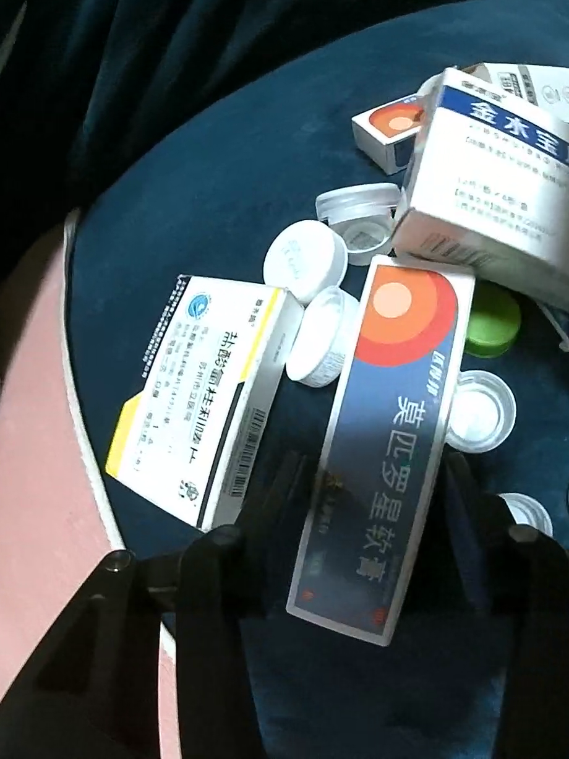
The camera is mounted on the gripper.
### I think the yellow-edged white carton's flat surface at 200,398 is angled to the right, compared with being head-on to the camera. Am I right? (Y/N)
N

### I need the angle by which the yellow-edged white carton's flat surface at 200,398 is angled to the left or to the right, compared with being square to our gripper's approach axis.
left by 15 deg

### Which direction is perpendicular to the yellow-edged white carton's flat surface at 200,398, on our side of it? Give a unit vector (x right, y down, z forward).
(-0.42, -0.30, -0.86)

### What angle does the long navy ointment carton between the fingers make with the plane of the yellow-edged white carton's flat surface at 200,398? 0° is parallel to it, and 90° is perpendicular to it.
6 deg

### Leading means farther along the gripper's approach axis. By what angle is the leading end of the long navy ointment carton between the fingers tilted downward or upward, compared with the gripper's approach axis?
up by 64 deg

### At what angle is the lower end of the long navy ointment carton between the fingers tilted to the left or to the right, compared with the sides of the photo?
left by 14 deg

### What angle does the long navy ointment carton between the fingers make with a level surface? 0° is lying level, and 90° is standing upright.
7 deg

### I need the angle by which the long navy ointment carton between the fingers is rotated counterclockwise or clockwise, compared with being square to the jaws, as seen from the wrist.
CW by 15 deg

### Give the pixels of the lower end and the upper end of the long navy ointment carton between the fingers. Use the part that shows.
336,636 and 427,261

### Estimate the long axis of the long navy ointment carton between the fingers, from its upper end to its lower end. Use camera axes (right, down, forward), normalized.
(-0.27, 0.96, -0.08)

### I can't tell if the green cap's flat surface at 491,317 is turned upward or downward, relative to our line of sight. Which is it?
up

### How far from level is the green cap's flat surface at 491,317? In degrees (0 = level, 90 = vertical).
4 deg

